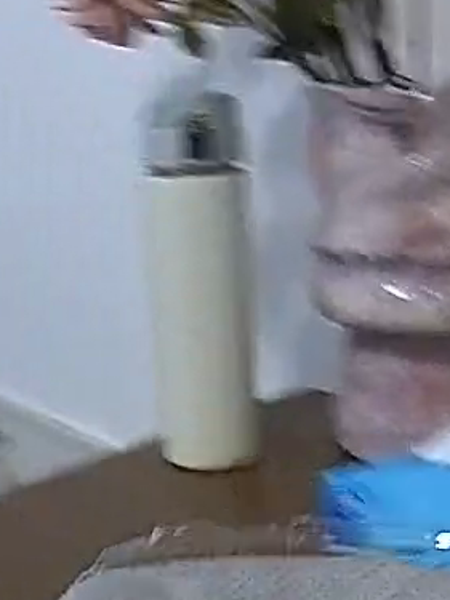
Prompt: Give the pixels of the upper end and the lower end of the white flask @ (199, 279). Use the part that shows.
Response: (195, 87) and (207, 471)

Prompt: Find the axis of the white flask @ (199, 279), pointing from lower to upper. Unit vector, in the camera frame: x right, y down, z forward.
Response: (-0.03, -0.97, -0.24)

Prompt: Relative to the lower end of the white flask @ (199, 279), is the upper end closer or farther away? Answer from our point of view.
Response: closer

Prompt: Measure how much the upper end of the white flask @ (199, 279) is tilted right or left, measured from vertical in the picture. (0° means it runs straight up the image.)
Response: left by 2 degrees

